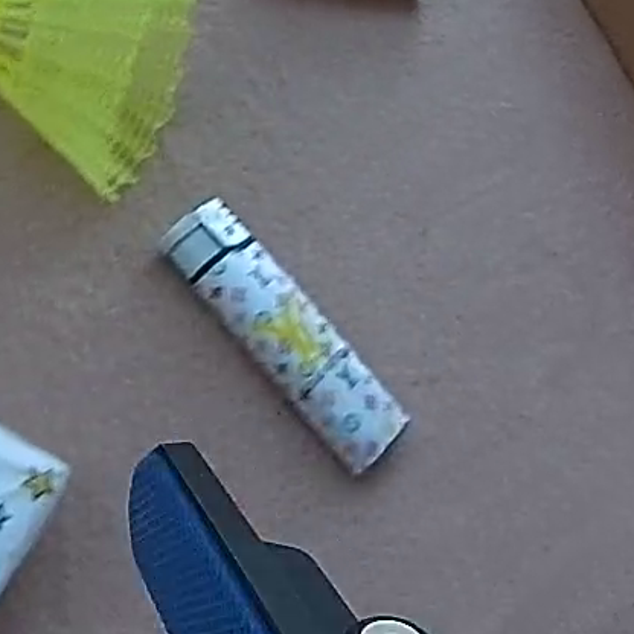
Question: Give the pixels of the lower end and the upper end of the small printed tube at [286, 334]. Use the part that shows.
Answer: [386, 453] and [182, 218]

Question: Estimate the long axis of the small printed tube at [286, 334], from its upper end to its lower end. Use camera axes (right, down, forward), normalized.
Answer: (0.68, 0.74, 0.02)

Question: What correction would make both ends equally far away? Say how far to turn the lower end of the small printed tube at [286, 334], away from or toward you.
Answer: turn it toward me by 1°

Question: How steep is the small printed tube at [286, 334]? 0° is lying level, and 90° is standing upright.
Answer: 0°

